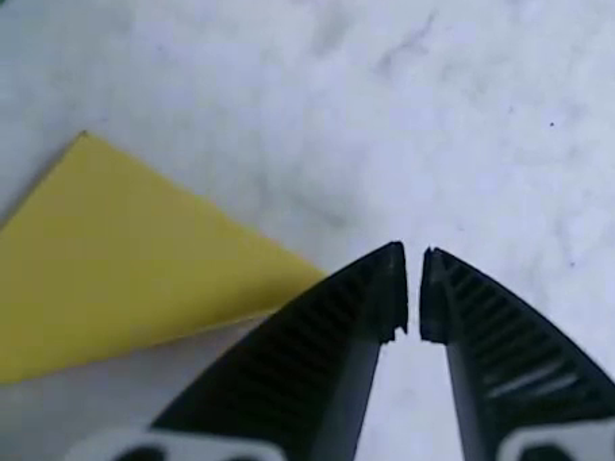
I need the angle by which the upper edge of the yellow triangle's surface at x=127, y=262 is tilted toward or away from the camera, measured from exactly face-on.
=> away from the camera by 4°
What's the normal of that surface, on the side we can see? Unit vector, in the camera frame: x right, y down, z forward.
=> (0.09, -0.11, -0.99)
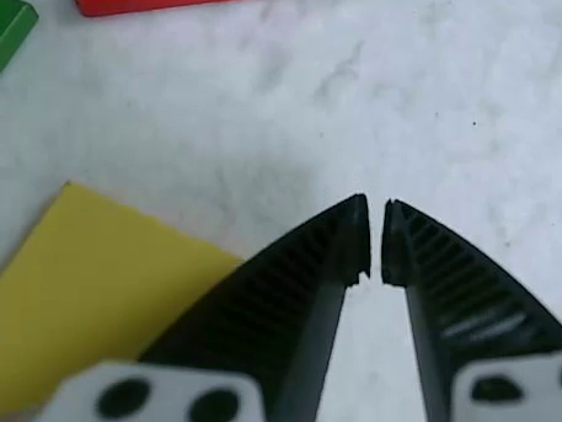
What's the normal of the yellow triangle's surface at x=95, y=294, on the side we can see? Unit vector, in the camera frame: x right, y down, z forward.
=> (0.03, -0.18, -0.98)
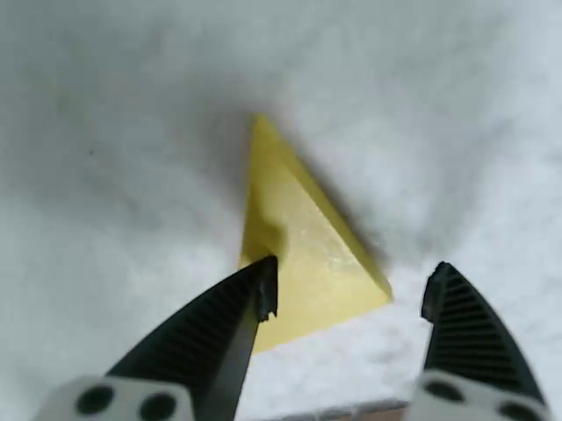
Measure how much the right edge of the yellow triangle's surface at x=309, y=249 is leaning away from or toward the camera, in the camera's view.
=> toward the camera by 7°
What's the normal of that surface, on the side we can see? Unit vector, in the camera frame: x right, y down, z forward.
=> (-0.15, 0.55, -0.82)
